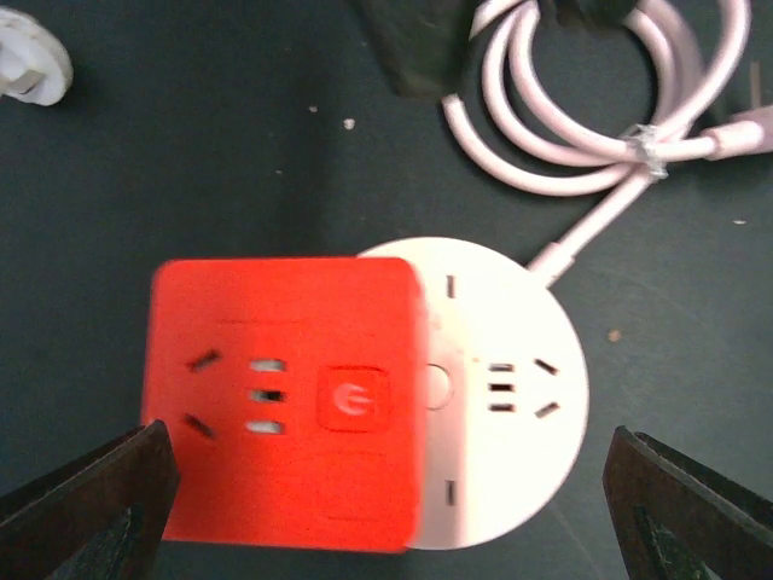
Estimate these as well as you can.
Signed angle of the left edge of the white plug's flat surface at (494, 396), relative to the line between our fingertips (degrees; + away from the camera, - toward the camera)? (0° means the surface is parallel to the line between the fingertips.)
2

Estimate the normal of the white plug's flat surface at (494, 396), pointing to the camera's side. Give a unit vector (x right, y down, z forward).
(-0.06, -0.17, -0.98)

